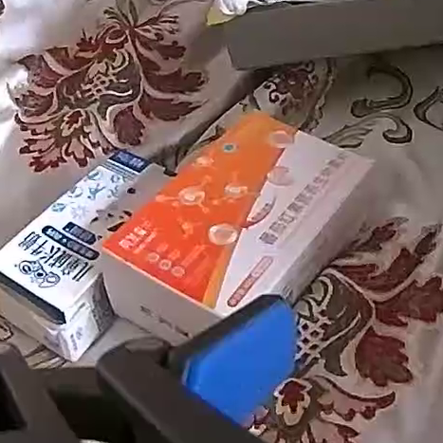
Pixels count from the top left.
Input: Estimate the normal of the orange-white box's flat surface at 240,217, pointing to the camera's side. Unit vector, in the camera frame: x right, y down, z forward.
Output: [-0.03, -0.72, -0.69]
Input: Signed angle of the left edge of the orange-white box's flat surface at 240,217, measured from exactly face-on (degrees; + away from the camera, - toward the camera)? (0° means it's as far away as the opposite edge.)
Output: 1
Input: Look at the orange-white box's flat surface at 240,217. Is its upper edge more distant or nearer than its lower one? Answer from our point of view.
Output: More distant
